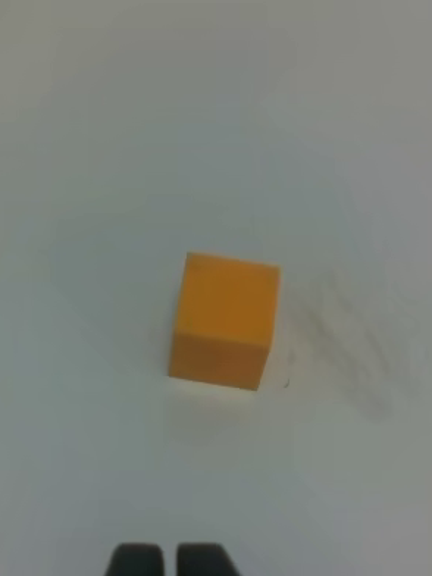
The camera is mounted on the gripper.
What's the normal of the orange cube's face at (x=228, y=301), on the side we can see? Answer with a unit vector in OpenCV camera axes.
(0.06, -0.52, -0.85)
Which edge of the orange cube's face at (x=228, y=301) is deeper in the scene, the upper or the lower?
upper
